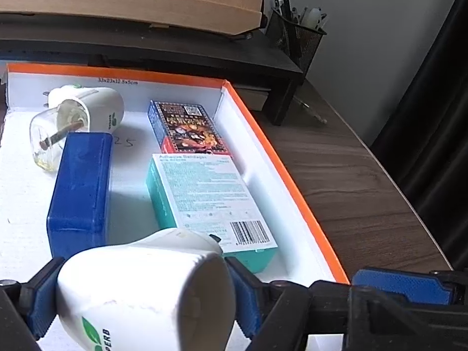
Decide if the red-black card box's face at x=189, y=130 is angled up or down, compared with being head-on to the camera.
up
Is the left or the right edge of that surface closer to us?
left
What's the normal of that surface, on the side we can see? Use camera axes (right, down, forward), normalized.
x=0.34, y=-0.73, z=-0.59
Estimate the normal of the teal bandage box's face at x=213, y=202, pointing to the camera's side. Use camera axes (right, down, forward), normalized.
x=0.33, y=-0.73, z=-0.60
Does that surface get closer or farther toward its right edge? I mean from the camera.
farther
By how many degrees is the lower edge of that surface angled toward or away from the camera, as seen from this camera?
toward by 46 degrees
